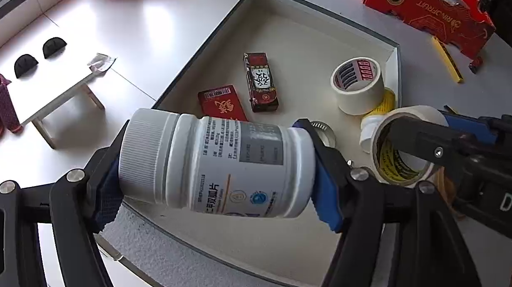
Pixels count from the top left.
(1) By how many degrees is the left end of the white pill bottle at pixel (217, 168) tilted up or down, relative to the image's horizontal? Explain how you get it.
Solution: Ends: left (120, 151); right (314, 175)
Result: 7° up
